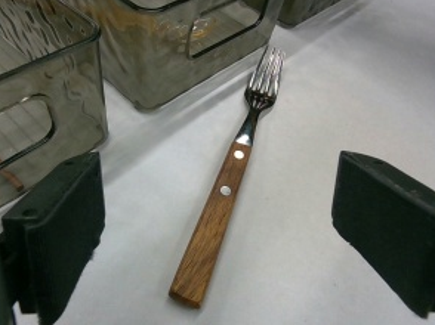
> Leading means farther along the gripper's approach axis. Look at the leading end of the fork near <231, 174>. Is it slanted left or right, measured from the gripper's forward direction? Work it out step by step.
Ends: upper <279, 49>; lower <182, 303>
Axis, lower to upper (right, down, forward): x=0.31, y=-0.71, z=0.64
Fingers: x=-0.07, y=-0.34, z=0.94
Result: Right.
